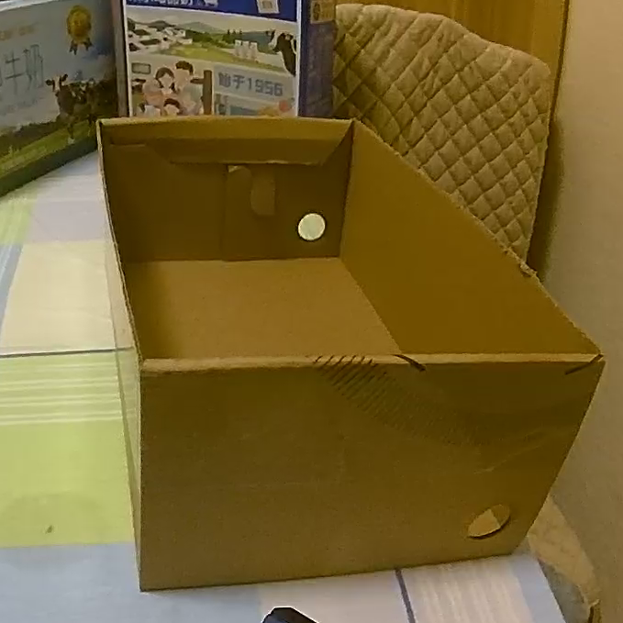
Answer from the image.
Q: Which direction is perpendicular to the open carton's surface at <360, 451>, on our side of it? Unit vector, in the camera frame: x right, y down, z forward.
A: x=0.28, y=0.50, z=-0.82
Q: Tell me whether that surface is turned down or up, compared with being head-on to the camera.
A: down
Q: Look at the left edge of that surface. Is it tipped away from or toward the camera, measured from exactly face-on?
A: toward
